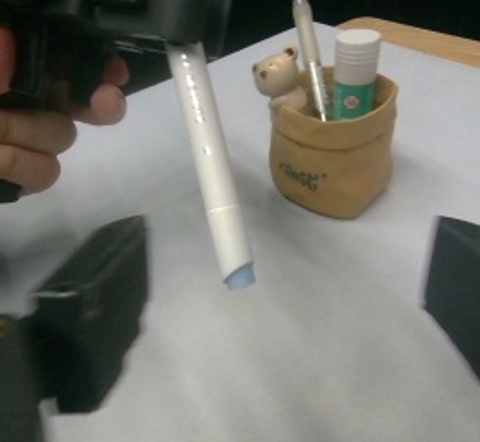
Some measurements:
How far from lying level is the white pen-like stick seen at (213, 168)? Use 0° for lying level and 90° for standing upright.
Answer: 44°
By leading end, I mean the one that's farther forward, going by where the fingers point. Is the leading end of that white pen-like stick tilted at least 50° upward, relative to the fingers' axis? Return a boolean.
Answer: True
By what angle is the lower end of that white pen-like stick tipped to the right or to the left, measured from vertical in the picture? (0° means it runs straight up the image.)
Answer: To the right by 13°
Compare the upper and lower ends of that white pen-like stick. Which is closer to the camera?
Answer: The lower end
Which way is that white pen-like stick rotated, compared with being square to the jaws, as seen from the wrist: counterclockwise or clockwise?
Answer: Counterclockwise
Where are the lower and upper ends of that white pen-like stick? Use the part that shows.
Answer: (240, 287) and (184, 39)
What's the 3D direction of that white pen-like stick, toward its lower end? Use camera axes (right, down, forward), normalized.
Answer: x=0.22, y=0.97, z=-0.08
